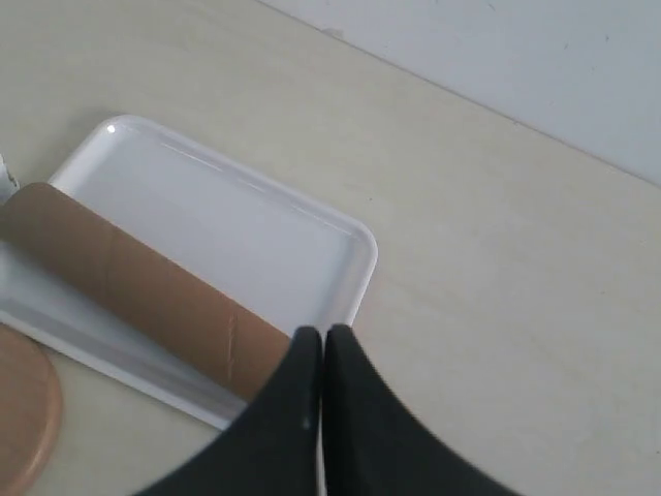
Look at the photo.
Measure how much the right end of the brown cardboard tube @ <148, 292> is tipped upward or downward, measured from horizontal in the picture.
down by 34°

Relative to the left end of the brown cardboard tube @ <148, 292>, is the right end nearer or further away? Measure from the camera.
nearer

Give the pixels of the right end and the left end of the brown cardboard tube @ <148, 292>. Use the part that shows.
<270, 375> and <9, 198>

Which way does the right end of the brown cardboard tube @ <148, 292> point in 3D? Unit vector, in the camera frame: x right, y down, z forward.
(0.84, 0.54, -0.07)

